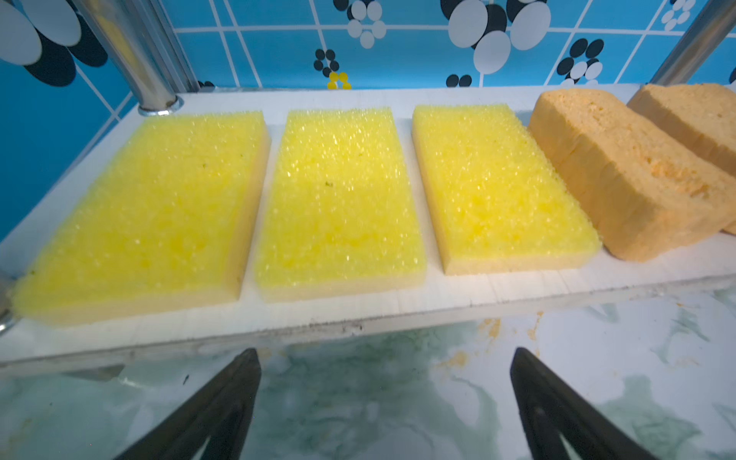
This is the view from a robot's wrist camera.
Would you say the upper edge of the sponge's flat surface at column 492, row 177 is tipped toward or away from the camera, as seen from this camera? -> away
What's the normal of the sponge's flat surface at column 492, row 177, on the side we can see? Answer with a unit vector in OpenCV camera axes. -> [-0.01, -0.60, -0.80]
